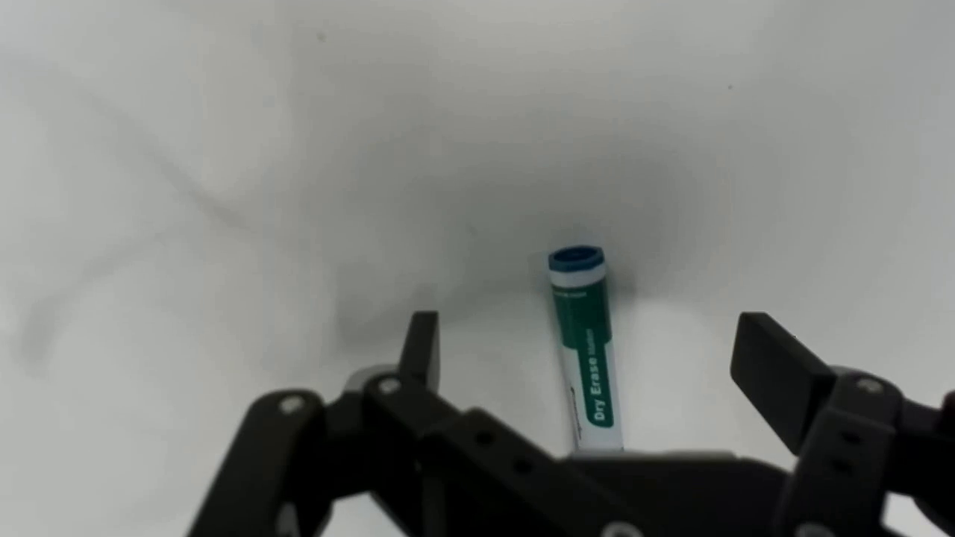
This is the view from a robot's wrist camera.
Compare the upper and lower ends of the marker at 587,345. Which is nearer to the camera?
upper
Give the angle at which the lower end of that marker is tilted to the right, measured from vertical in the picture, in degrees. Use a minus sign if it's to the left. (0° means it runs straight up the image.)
7
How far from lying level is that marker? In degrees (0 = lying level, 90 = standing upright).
4 deg
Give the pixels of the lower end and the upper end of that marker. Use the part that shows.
600,451 and 575,246
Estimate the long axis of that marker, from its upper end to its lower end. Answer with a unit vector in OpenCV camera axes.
[0.18, 0.90, 0.39]
